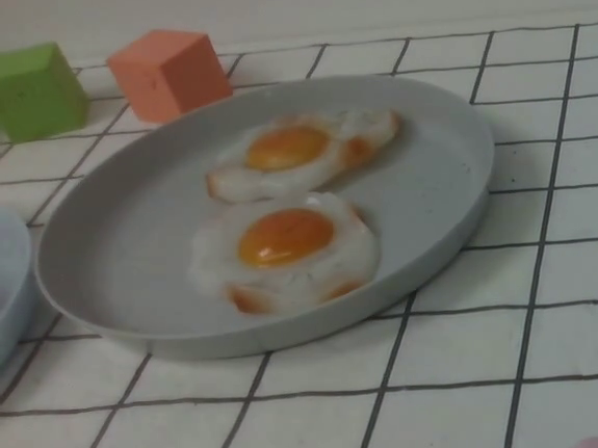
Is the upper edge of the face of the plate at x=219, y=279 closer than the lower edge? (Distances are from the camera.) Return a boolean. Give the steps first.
Normal (right, down, forward): [-0.38, -0.76, -0.53]
Result: false
